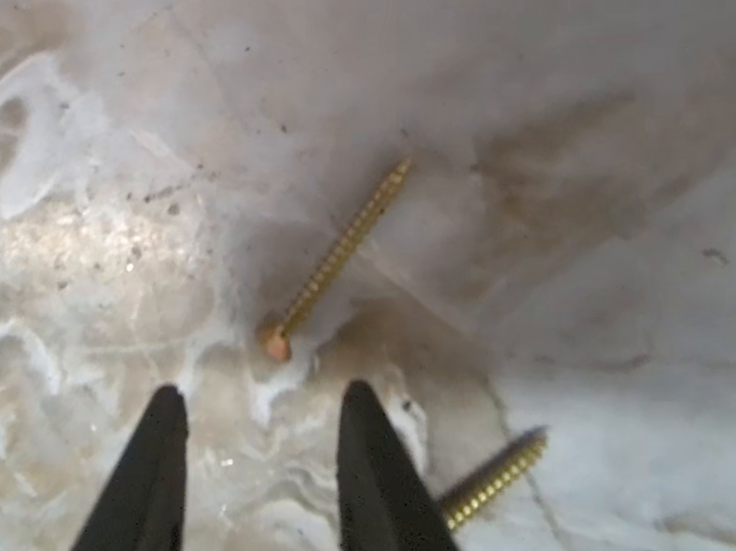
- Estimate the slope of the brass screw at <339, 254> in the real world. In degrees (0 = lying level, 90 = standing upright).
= 0°
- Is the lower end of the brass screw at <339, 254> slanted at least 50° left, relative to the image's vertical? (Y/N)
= N
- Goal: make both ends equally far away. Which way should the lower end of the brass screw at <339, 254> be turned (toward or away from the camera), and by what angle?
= turn it toward the camera by 24°
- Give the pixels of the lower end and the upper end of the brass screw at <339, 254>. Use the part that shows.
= <266, 352> and <409, 160>
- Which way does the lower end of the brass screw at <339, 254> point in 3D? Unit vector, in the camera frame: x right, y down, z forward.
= (-0.60, 0.70, 0.40)
